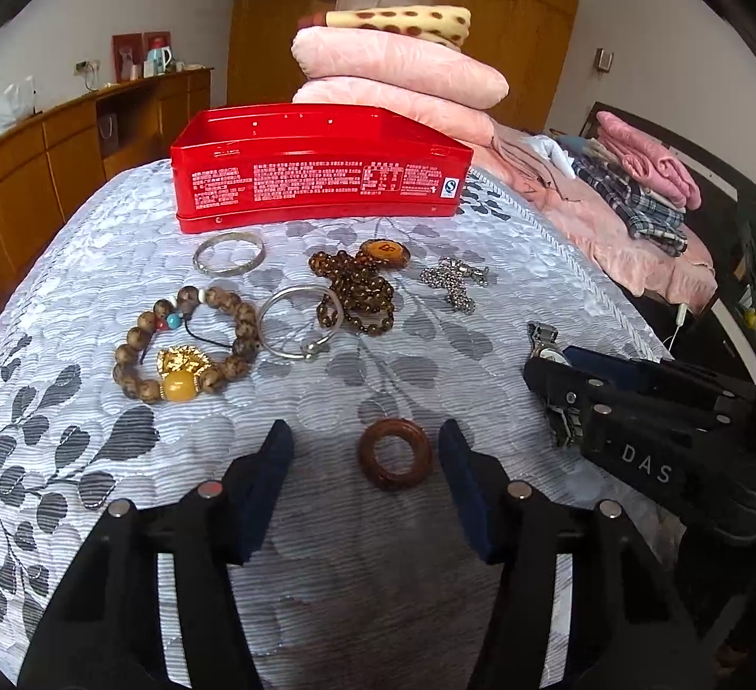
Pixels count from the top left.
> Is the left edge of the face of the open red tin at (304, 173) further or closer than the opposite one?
Closer
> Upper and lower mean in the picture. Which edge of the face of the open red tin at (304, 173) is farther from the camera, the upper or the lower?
Lower
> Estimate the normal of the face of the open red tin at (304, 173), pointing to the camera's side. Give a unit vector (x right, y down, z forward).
x=0.36, y=0.73, z=-0.58
